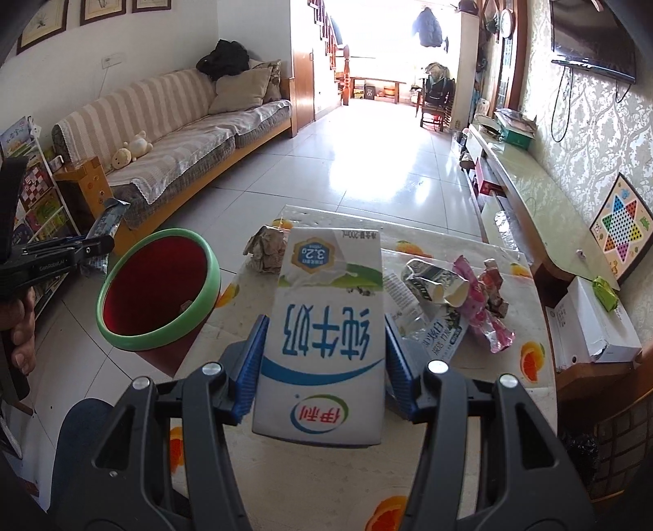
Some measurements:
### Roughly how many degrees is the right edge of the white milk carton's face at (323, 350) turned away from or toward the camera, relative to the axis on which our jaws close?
toward by 5°

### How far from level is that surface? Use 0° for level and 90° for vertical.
10°

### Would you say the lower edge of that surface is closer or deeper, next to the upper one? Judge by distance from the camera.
closer

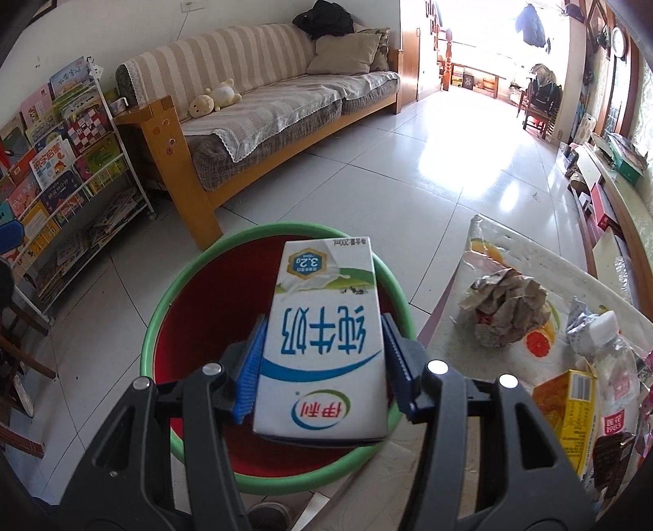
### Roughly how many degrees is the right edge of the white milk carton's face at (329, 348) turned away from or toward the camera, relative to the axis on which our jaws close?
toward by 5°

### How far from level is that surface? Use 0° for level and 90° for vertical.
4°

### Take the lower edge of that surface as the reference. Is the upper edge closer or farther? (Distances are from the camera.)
farther

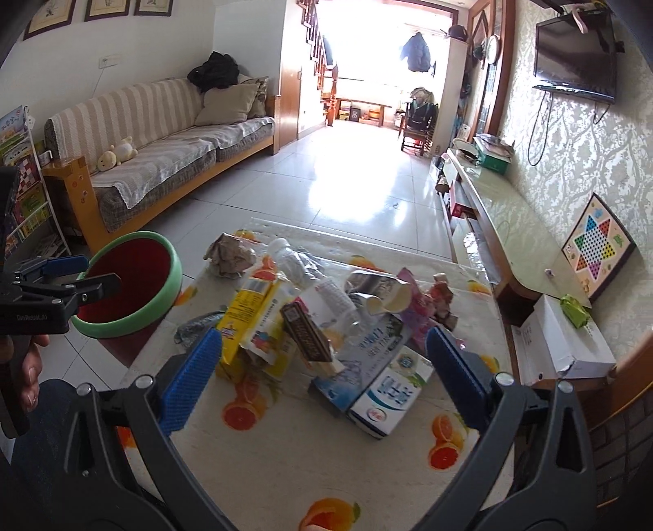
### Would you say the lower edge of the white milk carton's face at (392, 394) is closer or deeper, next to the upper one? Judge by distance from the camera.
closer

